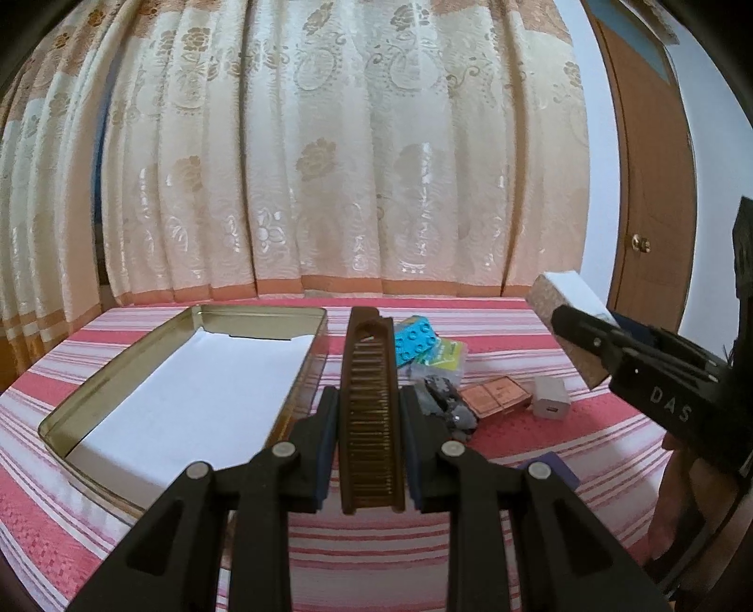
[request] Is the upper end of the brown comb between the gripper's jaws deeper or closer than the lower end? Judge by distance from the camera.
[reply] Deeper
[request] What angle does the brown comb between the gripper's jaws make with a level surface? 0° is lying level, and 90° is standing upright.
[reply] 26 degrees
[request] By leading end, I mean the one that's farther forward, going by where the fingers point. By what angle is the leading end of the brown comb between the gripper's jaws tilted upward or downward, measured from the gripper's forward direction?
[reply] Up by 33 degrees
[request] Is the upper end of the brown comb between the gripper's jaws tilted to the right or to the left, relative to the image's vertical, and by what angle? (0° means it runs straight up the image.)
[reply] Left by 1 degree
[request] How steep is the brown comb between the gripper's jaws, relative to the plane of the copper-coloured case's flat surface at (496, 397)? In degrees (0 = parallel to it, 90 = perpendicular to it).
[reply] 24 degrees
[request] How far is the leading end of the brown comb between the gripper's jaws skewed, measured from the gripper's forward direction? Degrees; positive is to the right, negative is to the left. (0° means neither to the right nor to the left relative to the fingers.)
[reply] -1
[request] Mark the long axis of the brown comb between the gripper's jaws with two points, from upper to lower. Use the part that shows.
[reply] (367, 306) and (370, 514)
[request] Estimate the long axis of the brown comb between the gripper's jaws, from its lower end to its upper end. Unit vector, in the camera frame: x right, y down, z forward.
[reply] (-0.03, -0.71, 0.70)
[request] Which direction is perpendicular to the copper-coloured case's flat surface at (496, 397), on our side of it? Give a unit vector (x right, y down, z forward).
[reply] (0.03, -0.93, -0.36)
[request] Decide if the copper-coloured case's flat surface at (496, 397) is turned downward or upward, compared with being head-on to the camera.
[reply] Up
